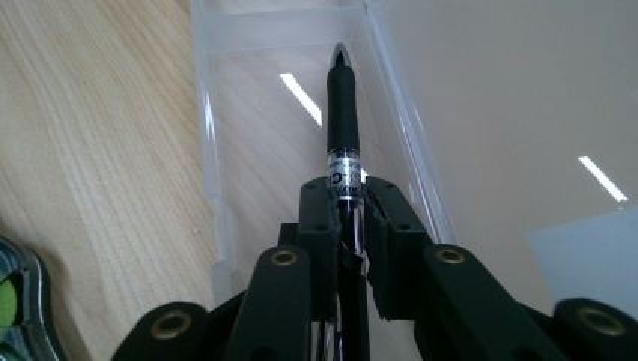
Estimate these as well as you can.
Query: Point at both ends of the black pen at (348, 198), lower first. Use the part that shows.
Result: (359, 360) and (336, 44)
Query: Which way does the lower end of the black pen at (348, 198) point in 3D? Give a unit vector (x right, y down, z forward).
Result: x=0.03, y=0.92, z=-0.39
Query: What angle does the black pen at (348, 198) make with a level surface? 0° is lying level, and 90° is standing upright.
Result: 3°.
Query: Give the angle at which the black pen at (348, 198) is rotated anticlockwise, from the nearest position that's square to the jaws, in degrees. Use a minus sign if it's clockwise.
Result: 3
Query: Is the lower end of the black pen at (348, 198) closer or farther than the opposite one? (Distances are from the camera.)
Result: Closer.
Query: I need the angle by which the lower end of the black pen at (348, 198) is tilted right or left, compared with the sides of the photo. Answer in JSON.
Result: {"direction": "right", "degrees": 4}
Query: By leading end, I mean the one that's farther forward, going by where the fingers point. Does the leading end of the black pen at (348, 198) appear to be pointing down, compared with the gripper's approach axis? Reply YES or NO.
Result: NO
